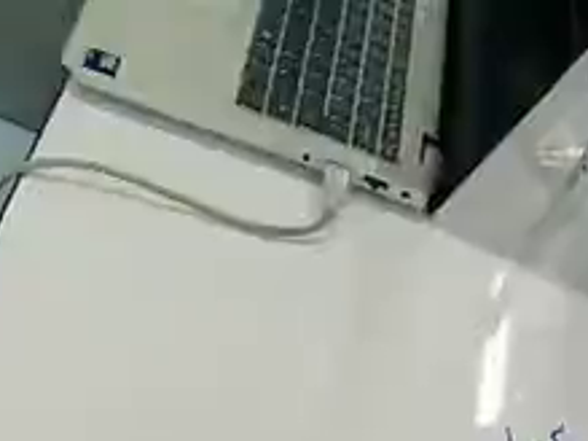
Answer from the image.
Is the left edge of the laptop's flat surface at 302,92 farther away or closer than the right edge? Closer.
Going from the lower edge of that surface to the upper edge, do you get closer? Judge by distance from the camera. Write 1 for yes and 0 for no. 0
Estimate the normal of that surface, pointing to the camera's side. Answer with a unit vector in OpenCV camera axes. [0.23, -0.76, -0.61]
